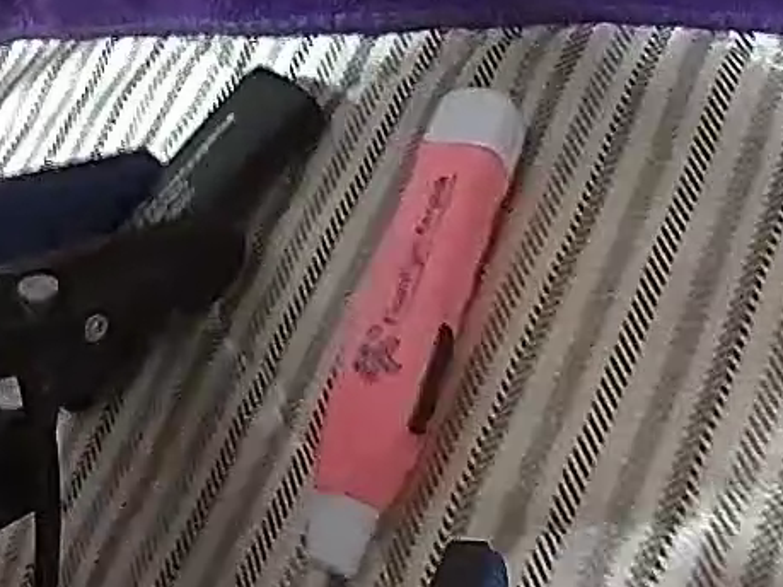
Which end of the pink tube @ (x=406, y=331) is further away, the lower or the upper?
Upper.
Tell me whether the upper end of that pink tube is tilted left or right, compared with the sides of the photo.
Right.
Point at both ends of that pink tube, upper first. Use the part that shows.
(x=489, y=89) and (x=332, y=575)
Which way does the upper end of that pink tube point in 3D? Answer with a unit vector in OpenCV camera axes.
(0.31, -0.90, 0.31)
